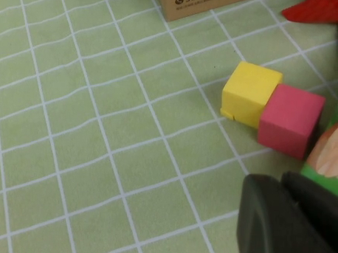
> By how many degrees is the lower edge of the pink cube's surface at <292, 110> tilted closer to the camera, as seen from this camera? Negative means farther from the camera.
34
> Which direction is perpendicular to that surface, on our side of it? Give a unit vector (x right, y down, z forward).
[-0.10, -0.52, -0.85]
